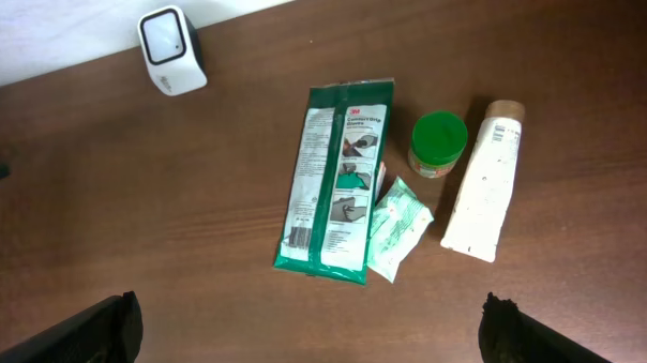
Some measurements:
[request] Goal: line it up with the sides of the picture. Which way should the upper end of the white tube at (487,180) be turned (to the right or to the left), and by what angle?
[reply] turn it 12 degrees left
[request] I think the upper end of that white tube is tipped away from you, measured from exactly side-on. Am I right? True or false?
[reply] true
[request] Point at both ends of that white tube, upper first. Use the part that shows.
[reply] (504,100) and (471,256)
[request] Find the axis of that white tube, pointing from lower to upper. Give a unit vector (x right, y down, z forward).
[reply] x=0.25, y=-0.96, z=0.14
